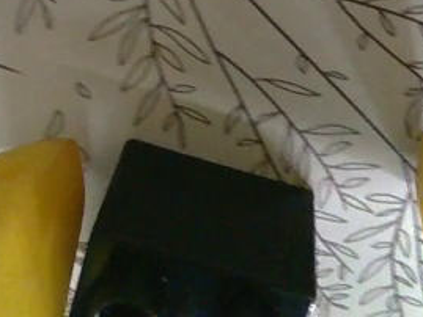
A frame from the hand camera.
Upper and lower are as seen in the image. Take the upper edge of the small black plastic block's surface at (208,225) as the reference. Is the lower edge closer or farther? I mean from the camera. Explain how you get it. Normal (right, down, forward): [0.21, -0.65, -0.73]
Result: closer
